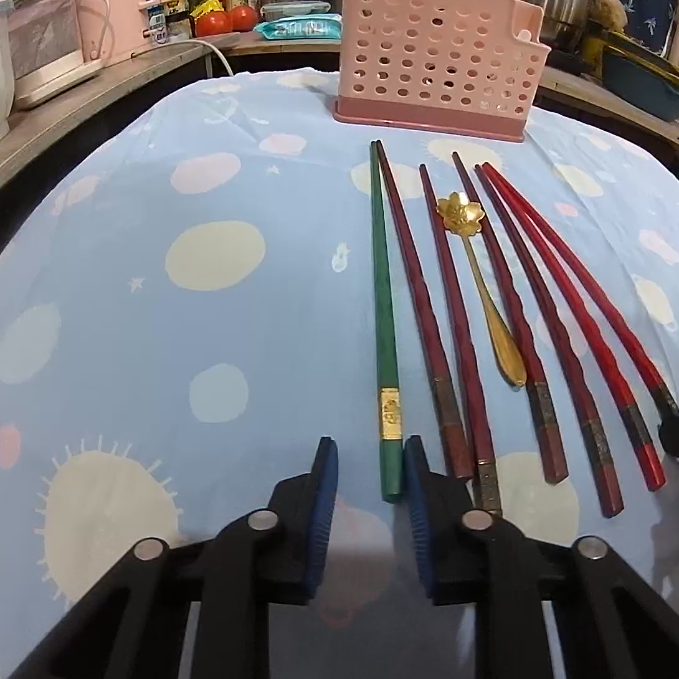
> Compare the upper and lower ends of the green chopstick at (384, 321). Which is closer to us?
lower
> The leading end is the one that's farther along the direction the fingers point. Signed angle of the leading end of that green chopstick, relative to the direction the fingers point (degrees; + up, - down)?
40
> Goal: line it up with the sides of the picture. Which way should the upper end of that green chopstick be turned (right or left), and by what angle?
turn it 3° right
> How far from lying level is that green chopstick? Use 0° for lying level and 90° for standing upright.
0°
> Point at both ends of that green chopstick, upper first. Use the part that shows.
(373, 141) and (393, 502)
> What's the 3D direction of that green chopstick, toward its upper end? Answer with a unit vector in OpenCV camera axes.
x=0.03, y=-0.81, z=0.59
